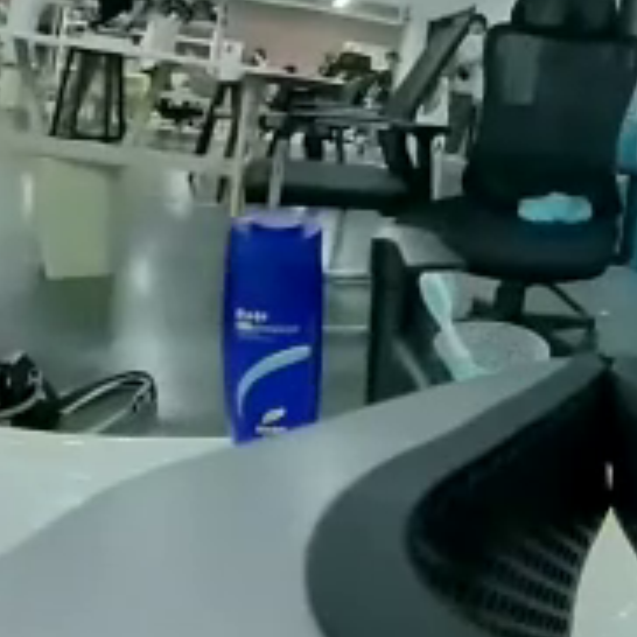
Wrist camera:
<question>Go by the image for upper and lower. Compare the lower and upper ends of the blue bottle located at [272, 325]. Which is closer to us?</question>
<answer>upper</answer>
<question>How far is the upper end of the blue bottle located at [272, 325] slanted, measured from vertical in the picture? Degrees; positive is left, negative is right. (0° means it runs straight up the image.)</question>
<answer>0</answer>
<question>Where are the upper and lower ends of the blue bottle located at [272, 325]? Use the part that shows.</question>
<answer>[276, 213] and [274, 441]</answer>
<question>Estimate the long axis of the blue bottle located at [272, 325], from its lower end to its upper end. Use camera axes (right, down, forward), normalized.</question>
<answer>[0.02, -0.93, -0.36]</answer>
